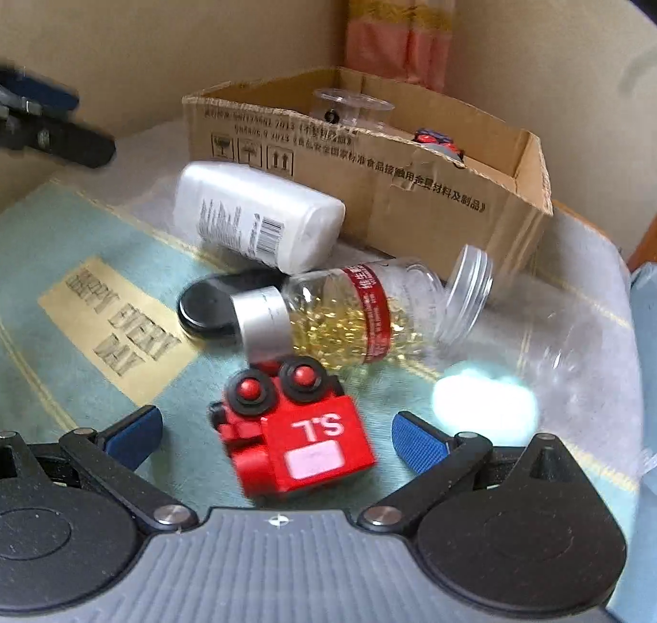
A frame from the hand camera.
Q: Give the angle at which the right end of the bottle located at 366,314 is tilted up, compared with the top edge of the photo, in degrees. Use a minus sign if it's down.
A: 6
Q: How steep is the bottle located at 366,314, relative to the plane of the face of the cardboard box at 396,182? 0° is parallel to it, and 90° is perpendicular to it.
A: 43°.
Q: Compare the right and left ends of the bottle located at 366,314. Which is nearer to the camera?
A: Left.
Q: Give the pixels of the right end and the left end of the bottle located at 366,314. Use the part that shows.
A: 495,301 and 236,327
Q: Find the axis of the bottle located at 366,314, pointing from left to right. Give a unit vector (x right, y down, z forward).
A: (0.96, -0.09, 0.28)
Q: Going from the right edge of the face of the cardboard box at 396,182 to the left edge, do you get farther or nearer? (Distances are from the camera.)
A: Farther.
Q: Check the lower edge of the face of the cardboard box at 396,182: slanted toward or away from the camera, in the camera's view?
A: Away.
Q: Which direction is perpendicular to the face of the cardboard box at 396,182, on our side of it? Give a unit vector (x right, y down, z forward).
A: (-0.47, 0.61, -0.64)
